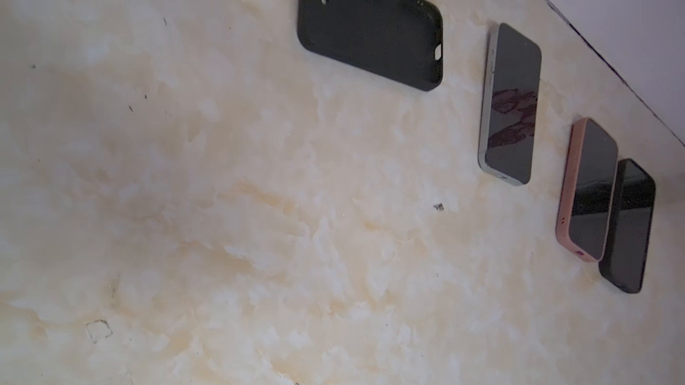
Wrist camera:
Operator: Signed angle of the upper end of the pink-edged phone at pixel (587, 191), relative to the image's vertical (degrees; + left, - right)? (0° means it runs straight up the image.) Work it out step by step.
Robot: Ends: upper (596, 115); lower (579, 261)
Result: -7
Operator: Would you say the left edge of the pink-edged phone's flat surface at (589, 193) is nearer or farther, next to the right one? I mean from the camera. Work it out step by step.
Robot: Normal (right, down, forward): x=0.61, y=-0.24, z=-0.76
Result: Nearer.
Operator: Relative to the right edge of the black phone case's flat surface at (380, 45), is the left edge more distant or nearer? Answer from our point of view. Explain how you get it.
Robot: Normal (right, down, forward): x=0.62, y=-0.25, z=-0.74
Result: Nearer.
